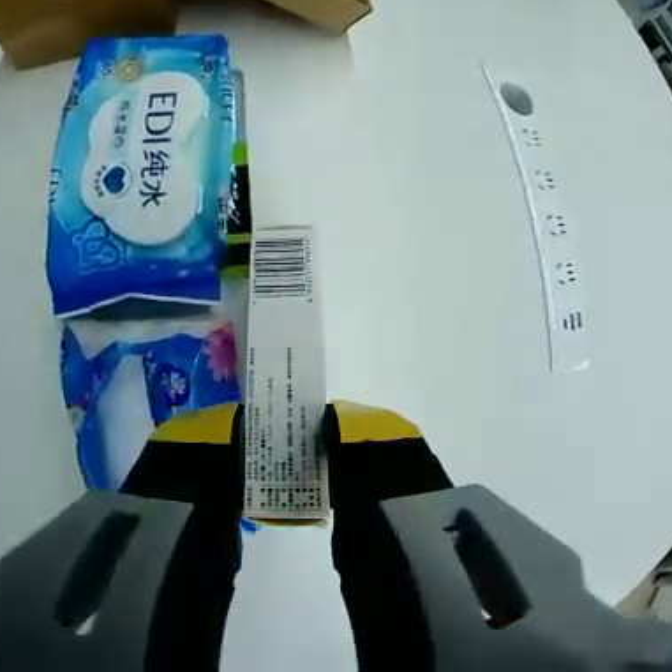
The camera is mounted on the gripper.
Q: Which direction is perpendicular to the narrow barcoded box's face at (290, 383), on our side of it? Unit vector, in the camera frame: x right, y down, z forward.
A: x=0.13, y=-0.31, z=-0.94
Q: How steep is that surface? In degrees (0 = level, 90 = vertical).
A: 18°
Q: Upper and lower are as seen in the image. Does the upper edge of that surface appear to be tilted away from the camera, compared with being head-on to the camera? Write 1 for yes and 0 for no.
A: 1
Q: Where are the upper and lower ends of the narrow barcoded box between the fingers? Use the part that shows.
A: (291, 226) and (283, 525)
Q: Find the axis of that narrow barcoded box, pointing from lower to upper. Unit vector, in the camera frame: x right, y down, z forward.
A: x=-0.03, y=-0.95, z=0.31
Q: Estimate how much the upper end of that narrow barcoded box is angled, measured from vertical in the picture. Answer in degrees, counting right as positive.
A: 2
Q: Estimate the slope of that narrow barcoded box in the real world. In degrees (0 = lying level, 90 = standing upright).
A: 17°
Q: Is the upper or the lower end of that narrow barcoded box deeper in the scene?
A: The upper end
